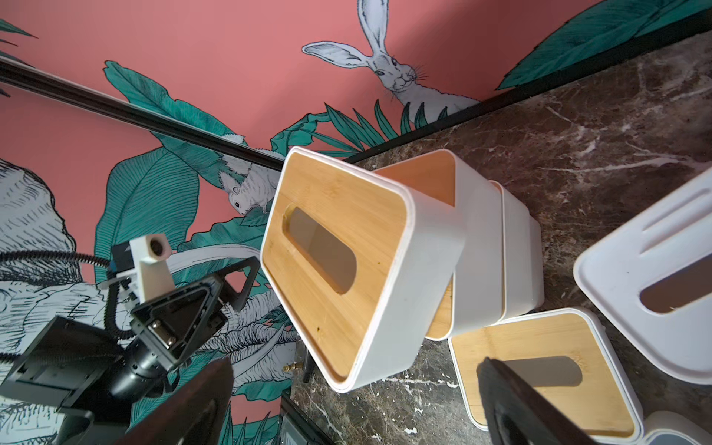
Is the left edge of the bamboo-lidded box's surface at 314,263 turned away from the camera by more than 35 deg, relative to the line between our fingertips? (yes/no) Yes.
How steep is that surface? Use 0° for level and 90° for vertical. 1 deg.
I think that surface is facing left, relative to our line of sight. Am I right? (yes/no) Yes.
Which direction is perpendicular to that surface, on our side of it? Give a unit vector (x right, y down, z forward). [-0.75, -0.15, -0.65]
